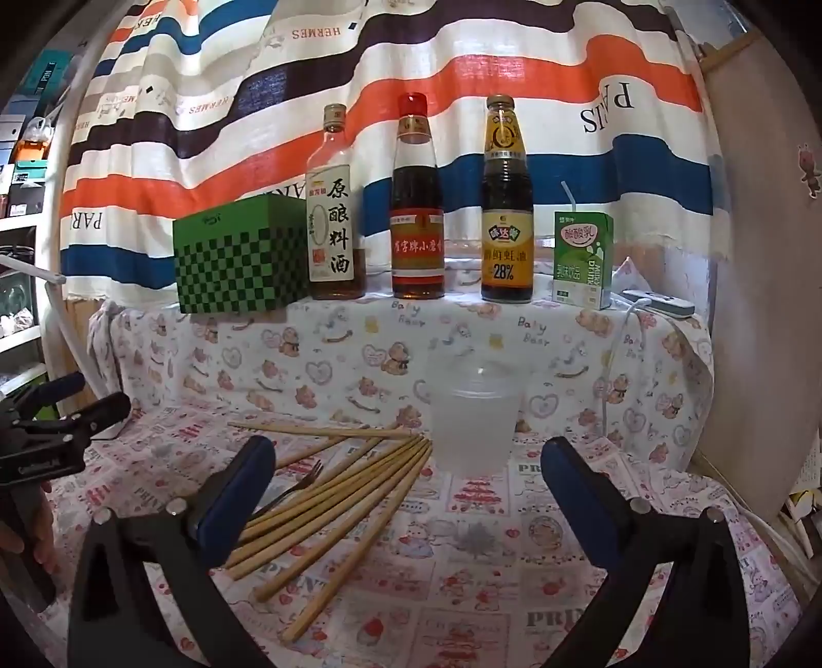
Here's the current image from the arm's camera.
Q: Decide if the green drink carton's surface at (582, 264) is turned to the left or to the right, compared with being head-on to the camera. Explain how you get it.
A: Normal (right, down, forward): x=-0.79, y=0.14, z=-0.60
Result: to the left
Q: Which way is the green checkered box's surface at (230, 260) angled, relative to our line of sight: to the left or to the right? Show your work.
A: Normal (right, down, forward): x=-0.15, y=0.29, z=-0.94
Result: to the left
